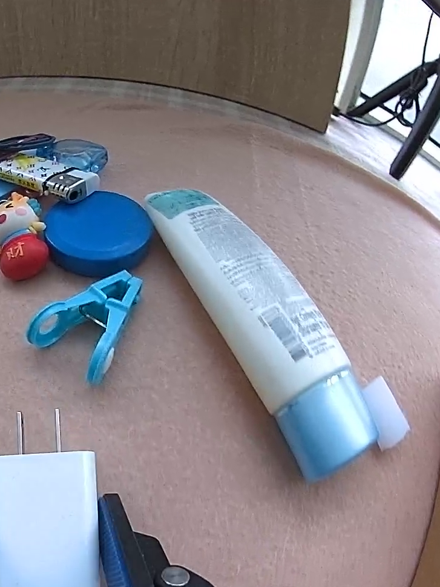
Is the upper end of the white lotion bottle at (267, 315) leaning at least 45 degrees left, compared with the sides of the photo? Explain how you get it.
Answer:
Ends: upper (161, 183); lower (345, 465)
Result: nope
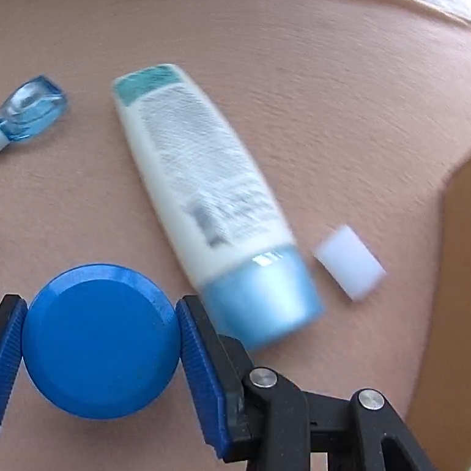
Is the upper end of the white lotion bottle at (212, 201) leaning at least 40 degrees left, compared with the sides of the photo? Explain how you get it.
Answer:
Ends: upper (134, 68); lower (279, 338)
Result: nope
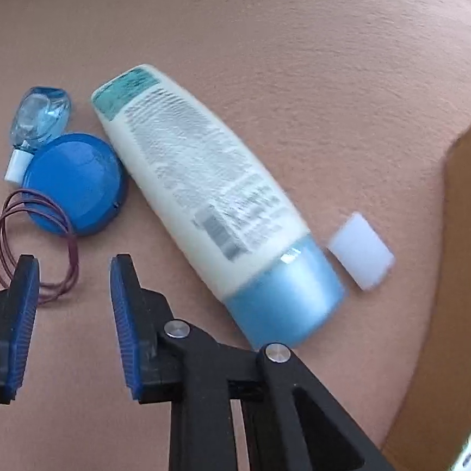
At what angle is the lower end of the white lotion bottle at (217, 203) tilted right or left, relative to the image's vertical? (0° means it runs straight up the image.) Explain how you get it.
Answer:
Ends: lower (304, 341); upper (115, 73)
Result: right by 35 degrees
